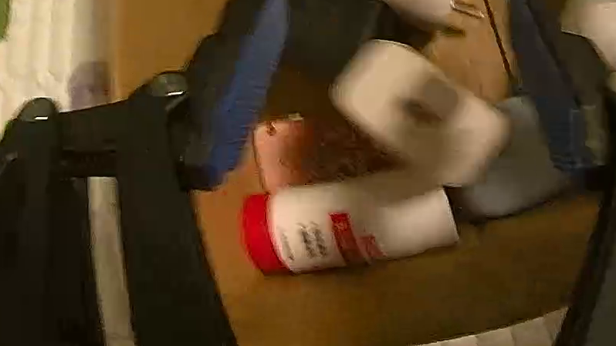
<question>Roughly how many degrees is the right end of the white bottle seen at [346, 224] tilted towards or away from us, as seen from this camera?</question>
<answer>Towards by 10 degrees</answer>
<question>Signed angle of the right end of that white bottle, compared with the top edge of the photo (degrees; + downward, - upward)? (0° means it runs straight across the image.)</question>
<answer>-11</answer>
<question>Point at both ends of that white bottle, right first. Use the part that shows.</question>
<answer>[448, 199] and [243, 240]</answer>
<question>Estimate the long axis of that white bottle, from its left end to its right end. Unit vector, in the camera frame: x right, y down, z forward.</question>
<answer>[0.95, -0.22, -0.22]</answer>
